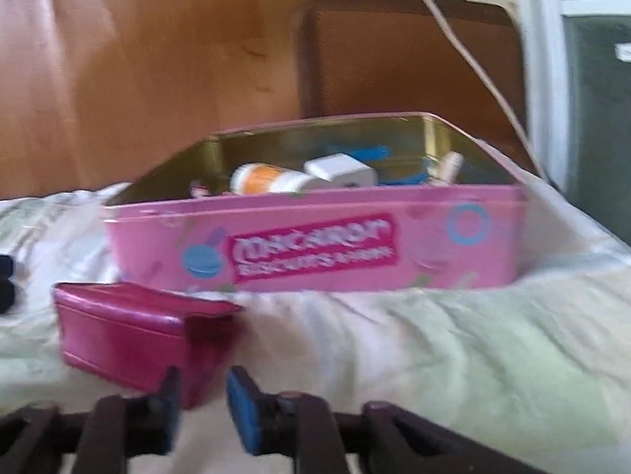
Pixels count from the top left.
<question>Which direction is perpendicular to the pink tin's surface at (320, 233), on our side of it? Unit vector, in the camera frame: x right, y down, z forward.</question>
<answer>[-0.06, 0.40, -0.91]</answer>
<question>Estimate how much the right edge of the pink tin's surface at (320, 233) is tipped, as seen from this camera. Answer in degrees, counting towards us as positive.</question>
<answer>3</answer>
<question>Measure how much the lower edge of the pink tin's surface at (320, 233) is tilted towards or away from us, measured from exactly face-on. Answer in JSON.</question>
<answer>{"direction": "away", "degrees": 23}</answer>
